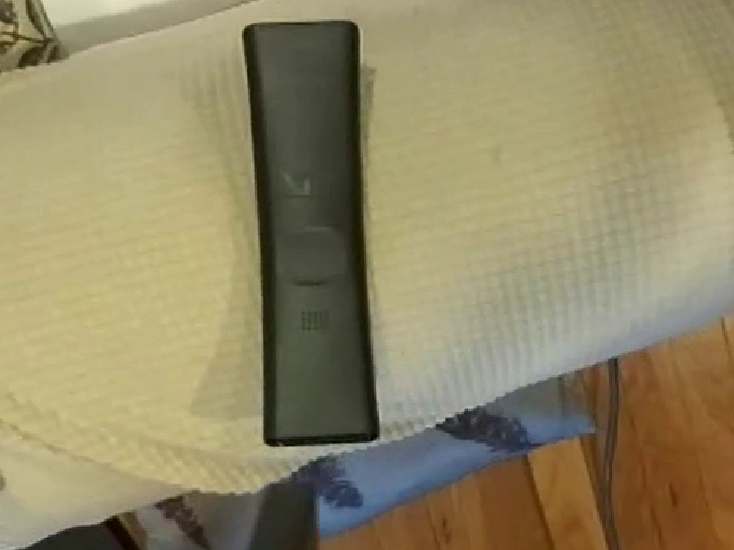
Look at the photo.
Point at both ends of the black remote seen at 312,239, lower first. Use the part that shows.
319,443 and 305,21

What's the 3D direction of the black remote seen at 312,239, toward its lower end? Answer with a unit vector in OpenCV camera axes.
x=0.03, y=0.99, z=-0.13

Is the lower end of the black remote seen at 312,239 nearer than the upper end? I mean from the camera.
yes

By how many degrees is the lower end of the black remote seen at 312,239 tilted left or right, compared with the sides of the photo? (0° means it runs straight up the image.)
right by 2°

